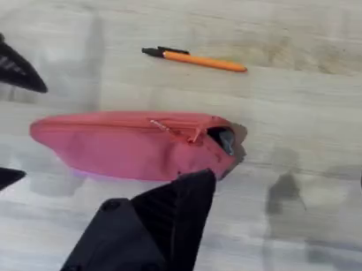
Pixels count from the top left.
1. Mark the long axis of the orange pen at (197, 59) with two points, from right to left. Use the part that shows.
(246, 70) and (142, 48)
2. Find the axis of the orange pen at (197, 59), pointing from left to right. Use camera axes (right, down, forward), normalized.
(0.90, 0.21, -0.38)
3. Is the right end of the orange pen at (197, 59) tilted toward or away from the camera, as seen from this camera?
toward the camera
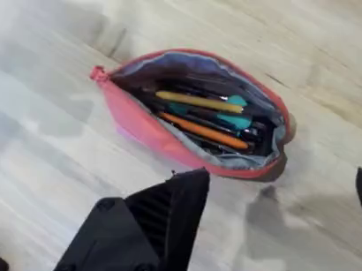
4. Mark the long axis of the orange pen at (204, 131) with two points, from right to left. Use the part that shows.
(248, 148) and (158, 113)
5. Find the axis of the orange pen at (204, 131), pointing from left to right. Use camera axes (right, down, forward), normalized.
(0.87, 0.35, -0.35)
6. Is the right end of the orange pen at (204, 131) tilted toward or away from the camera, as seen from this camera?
toward the camera
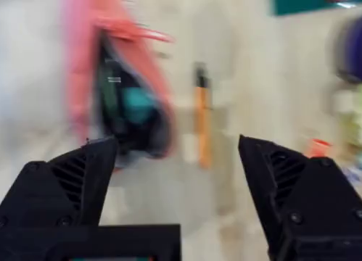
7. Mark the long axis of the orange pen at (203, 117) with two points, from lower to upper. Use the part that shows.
(205, 168) and (200, 65)
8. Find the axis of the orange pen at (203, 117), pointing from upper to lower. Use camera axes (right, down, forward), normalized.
(0.05, 0.99, 0.15)
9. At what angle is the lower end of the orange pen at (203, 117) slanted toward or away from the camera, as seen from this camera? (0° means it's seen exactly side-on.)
6° away from the camera
